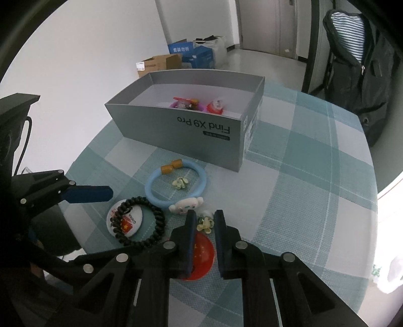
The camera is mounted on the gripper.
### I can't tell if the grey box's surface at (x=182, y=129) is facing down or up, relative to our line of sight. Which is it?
down

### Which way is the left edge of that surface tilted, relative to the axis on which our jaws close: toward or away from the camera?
away

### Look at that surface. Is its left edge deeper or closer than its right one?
deeper

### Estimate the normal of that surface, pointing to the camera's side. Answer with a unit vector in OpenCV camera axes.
(-0.46, 0.74, -0.49)

